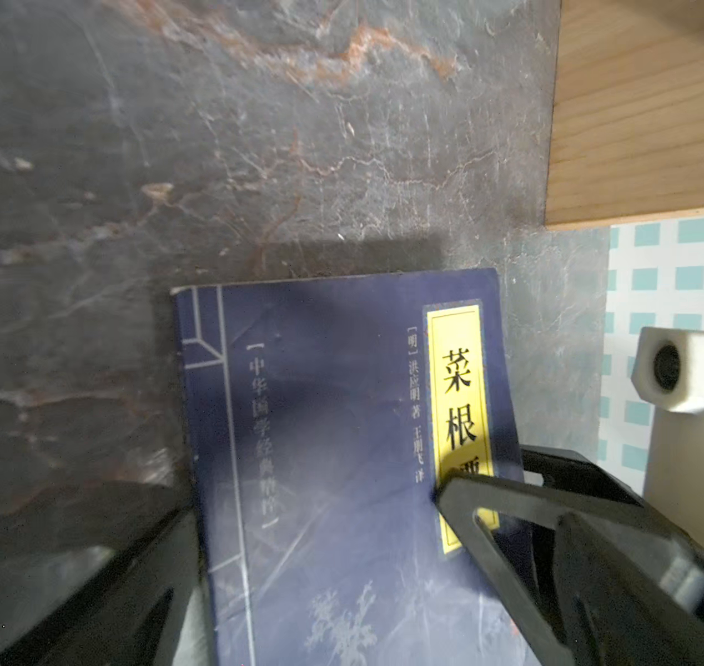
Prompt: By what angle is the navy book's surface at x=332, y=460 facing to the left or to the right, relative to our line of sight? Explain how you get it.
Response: Normal (right, down, forward): (0.57, 0.03, -0.82)
Result: Right by 33 deg

